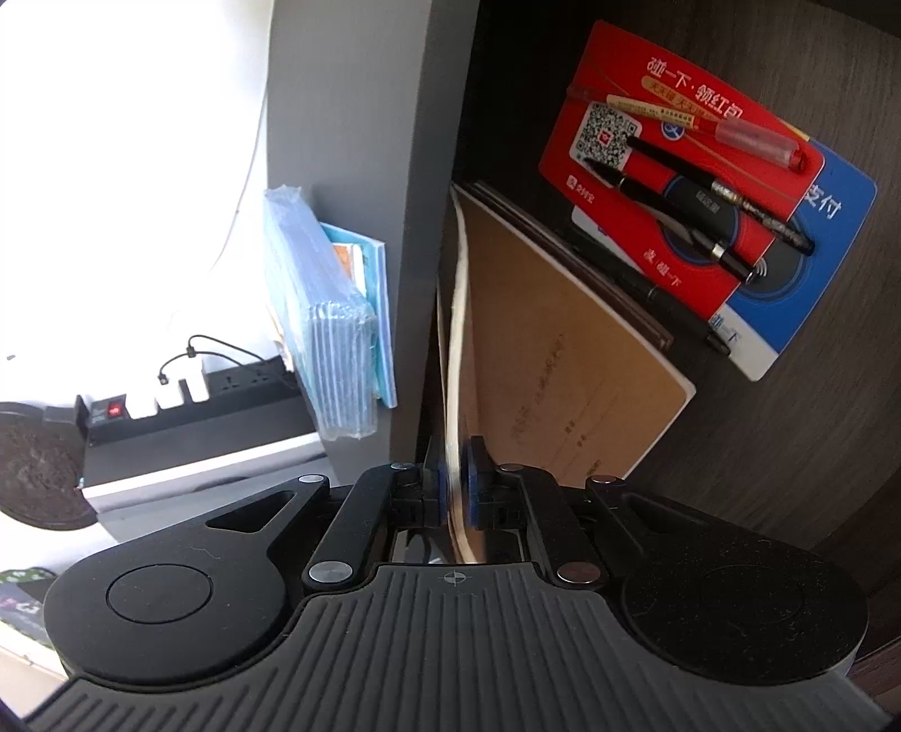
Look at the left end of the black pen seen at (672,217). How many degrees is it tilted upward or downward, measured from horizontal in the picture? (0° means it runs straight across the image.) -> up by 37 degrees
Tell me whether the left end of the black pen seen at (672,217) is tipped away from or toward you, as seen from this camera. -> away
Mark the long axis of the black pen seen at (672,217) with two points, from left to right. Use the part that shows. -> (585,158) and (752,283)
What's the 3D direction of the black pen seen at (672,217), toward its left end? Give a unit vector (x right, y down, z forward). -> [-0.49, -0.70, 0.52]
